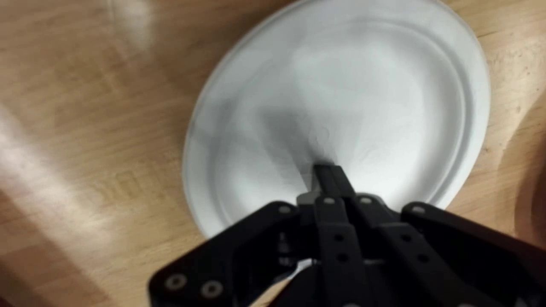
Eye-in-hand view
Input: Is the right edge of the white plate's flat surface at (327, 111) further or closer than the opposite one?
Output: further
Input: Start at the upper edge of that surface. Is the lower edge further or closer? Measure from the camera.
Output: further
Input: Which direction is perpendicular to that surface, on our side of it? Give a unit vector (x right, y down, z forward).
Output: [0.20, 0.51, -0.83]
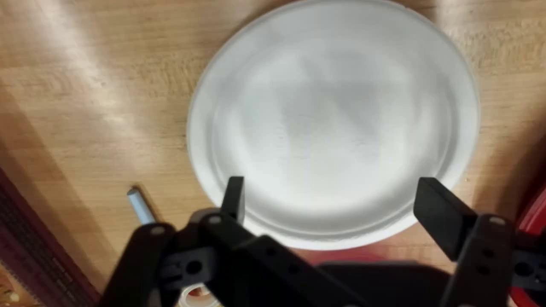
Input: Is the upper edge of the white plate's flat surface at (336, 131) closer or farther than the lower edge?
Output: closer
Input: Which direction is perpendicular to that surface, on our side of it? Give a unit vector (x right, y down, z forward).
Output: [-0.01, 0.53, -0.85]
